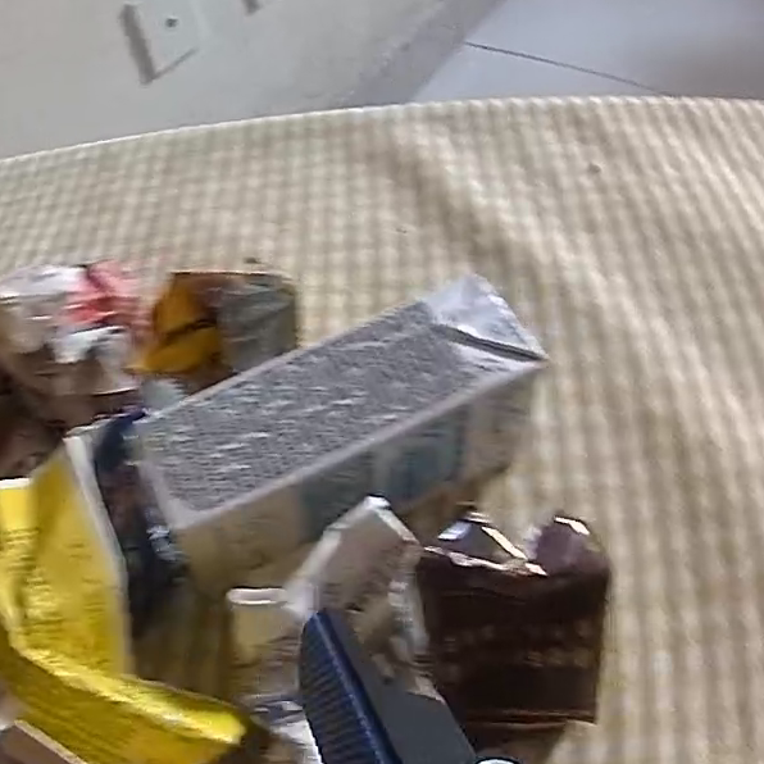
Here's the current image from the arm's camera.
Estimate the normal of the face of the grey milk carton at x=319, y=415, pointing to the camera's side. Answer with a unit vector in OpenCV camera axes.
(0.01, -0.51, -0.86)
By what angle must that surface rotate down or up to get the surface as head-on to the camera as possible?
Turn it down by 28°.
